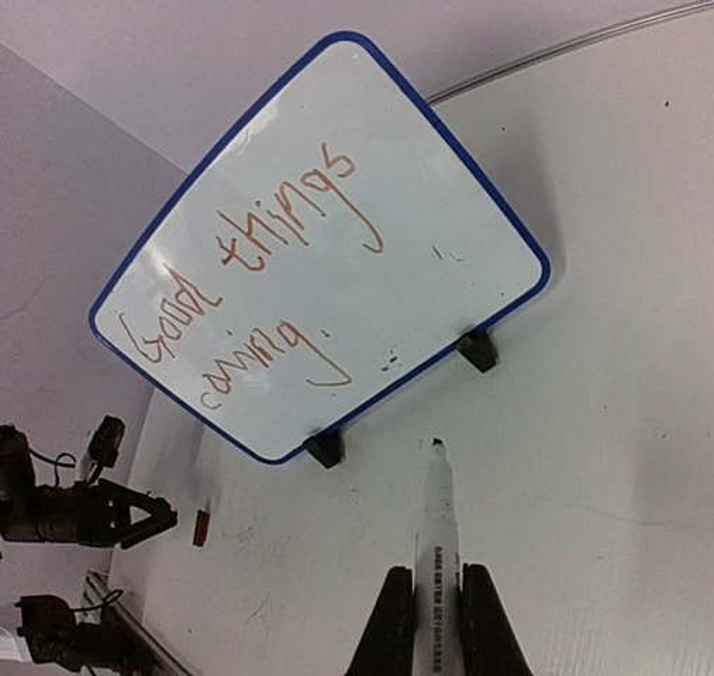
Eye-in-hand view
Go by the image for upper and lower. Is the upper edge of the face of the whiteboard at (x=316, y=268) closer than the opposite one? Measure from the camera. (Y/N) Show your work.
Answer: Normal (right, down, forward): [-0.09, 0.57, -0.82]
Result: Y
